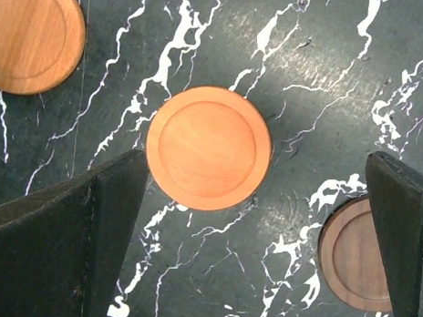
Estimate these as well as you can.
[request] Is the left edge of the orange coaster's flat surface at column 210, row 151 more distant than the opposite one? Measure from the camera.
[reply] yep
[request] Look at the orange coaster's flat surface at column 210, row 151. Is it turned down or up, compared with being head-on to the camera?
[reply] down
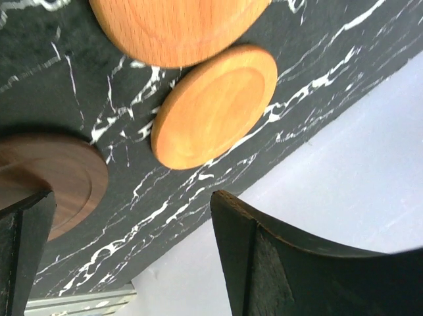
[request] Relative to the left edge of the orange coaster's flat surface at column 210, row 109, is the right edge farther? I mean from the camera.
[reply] yep
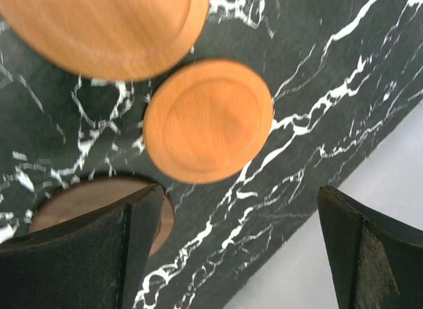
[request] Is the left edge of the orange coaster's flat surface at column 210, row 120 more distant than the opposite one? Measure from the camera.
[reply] nope
